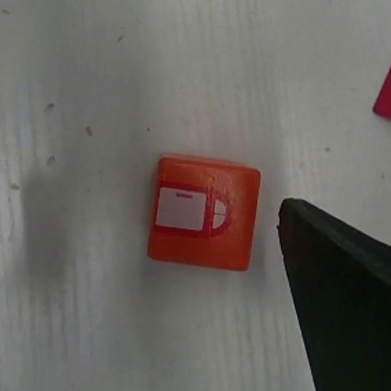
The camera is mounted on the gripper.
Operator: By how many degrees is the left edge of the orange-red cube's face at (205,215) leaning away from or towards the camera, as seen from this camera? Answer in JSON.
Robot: {"direction": "towards", "degrees": 5}
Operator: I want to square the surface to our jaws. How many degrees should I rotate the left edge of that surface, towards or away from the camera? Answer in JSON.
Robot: {"turn": "towards", "degrees": 2}
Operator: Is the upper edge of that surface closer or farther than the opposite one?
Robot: closer
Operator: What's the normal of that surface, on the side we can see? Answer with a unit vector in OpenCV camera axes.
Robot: x=0.07, y=0.12, z=-0.99
